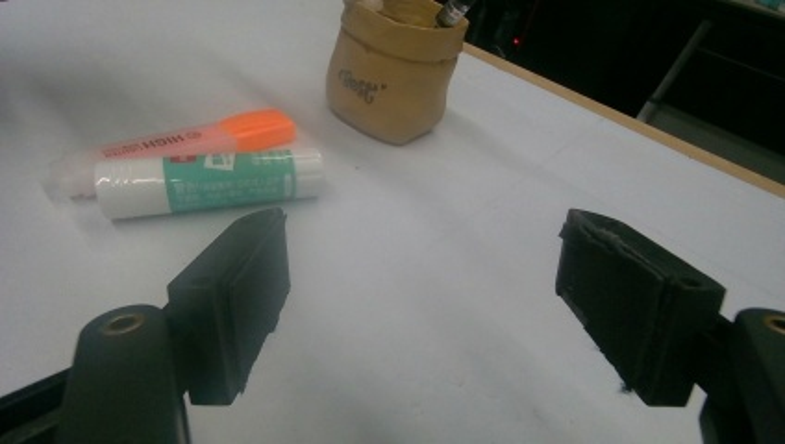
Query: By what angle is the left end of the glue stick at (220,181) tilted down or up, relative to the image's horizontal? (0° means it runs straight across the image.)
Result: 5° down.
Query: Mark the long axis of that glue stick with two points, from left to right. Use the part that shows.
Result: (96,192) and (323,171)
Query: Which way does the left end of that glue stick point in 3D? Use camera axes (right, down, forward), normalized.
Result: x=-0.90, y=0.14, z=-0.41
